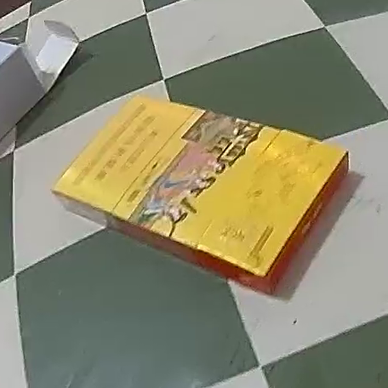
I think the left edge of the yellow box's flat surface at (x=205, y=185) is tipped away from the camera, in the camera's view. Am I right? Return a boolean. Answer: true
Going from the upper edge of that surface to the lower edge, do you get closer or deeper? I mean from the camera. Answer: closer
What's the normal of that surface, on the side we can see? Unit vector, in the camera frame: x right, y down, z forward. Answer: (-0.29, -0.61, -0.74)
